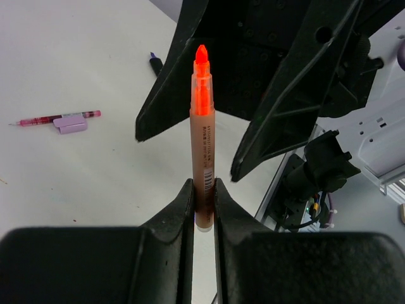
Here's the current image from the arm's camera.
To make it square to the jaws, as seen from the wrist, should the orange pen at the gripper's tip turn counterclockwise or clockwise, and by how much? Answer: 0 degrees
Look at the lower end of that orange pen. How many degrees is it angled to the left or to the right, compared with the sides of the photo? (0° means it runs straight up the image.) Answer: right by 1 degree
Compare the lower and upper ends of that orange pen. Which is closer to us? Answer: upper
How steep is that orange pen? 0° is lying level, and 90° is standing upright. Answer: 57 degrees
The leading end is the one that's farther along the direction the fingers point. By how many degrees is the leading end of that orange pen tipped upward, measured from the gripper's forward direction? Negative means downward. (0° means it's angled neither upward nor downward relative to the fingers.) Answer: 72
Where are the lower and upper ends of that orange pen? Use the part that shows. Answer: (205, 231) and (200, 45)
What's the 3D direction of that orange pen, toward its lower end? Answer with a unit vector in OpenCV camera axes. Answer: (0.02, 0.84, 0.54)
